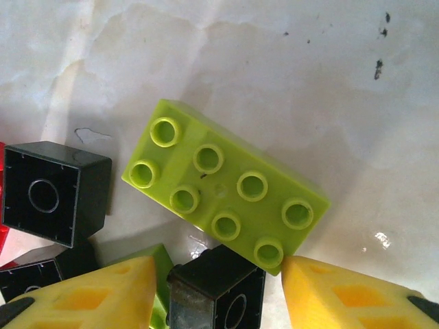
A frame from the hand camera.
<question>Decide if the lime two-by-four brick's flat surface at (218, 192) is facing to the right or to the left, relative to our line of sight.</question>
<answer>left</answer>
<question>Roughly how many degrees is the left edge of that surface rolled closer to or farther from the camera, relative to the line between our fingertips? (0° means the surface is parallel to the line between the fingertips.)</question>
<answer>farther by 10°</answer>
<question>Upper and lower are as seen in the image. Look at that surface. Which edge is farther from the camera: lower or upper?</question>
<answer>lower</answer>
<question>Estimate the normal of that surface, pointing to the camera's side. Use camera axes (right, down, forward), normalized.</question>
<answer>[-0.17, 0.12, -0.98]</answer>
